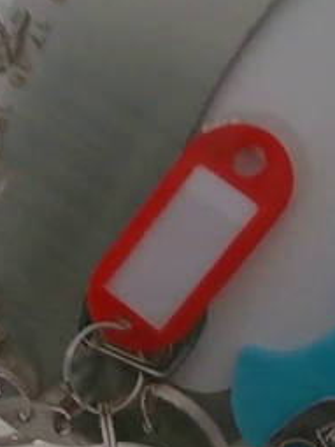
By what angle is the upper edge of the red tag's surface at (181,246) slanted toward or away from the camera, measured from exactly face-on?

away from the camera by 7 degrees

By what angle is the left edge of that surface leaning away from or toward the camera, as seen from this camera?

away from the camera by 2 degrees

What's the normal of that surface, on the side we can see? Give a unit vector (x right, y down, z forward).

[-0.05, -0.15, -0.99]

